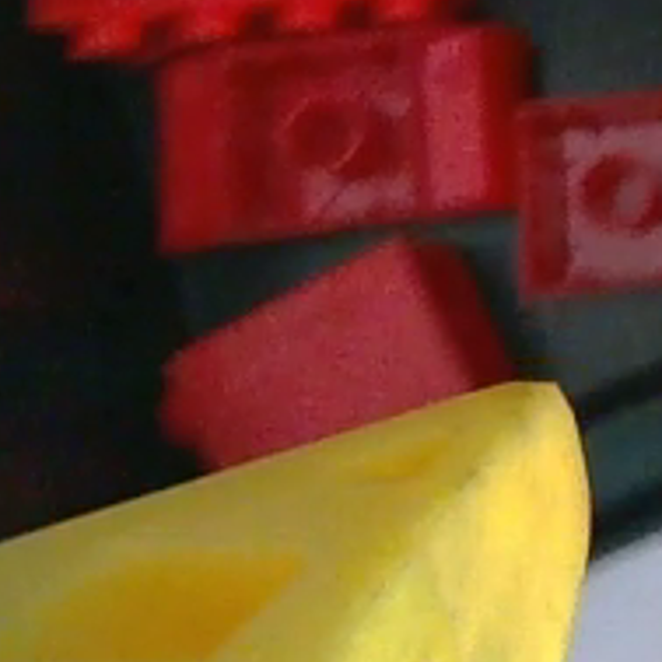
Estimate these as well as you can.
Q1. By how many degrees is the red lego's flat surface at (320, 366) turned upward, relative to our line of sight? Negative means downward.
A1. 1

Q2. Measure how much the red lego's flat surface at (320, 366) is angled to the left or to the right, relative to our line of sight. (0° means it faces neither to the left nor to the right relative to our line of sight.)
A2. 18° left

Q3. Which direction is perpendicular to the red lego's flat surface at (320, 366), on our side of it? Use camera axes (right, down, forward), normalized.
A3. (-0.31, -0.03, -0.95)

